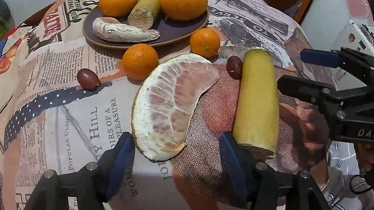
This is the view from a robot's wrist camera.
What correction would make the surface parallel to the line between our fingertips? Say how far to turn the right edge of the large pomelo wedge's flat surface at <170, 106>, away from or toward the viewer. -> Turn it 20° toward the viewer
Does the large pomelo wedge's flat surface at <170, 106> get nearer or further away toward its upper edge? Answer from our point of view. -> Further away
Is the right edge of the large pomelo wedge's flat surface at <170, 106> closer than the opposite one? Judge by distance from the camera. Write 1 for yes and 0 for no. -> 0
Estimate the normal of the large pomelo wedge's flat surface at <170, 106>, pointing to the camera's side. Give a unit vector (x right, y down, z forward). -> [0.40, -0.37, -0.84]
